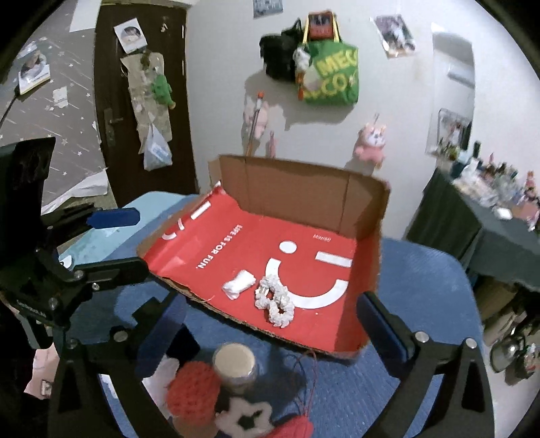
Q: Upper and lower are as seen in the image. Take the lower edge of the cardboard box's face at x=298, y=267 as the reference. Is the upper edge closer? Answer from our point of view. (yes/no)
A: no
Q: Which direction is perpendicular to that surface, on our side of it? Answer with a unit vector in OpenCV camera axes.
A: (0.00, -0.84, -0.54)
